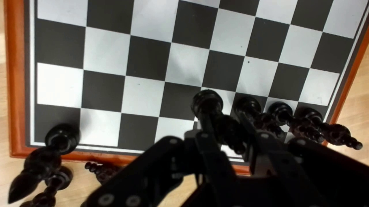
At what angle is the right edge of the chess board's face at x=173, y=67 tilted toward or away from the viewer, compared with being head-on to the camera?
5 deg away from the viewer
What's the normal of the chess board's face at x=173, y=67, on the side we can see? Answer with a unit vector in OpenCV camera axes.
[0.14, 0.29, -0.95]
